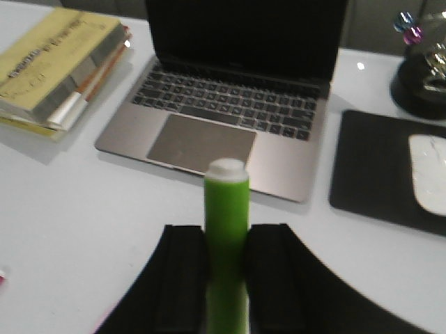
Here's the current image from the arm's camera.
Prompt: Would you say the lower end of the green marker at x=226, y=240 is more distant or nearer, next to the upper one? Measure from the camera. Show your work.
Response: Ends: lower x=226, y=333; upper x=226, y=158
Axis, upper to lower (right, down, forward): [0.00, 0.95, 0.32]
Result: more distant

